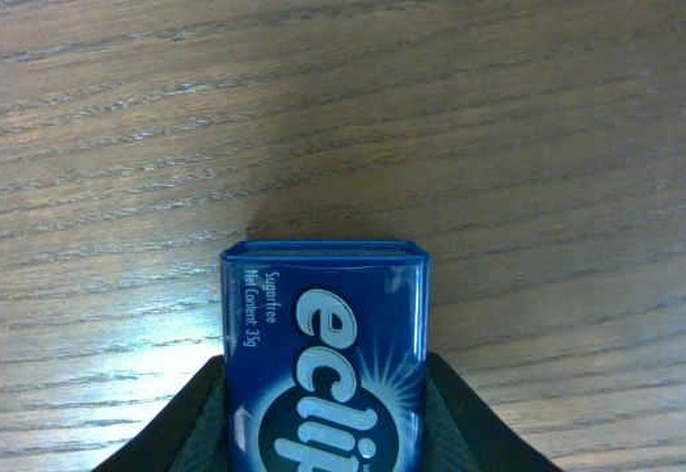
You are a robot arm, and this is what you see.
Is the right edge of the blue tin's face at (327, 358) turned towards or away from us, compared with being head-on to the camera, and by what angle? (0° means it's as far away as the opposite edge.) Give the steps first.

Normal (right, down, forward): (0.01, 0.06, -1.00)
Result: towards by 2°

